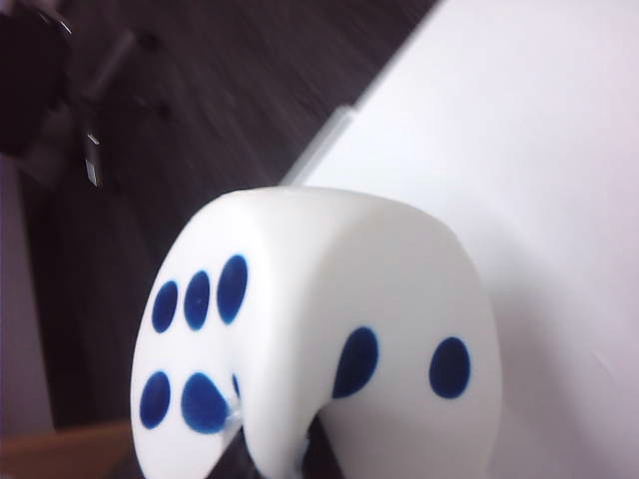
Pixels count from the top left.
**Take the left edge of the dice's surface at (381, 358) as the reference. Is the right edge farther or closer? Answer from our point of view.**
farther

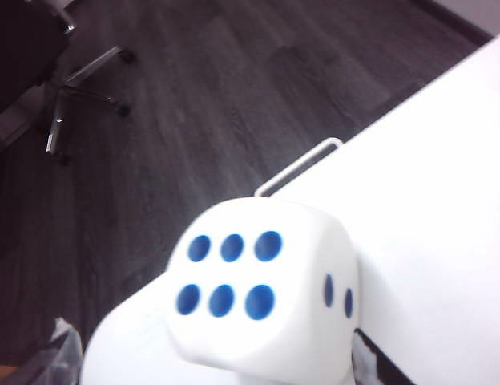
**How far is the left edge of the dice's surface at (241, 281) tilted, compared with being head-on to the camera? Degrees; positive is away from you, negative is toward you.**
29

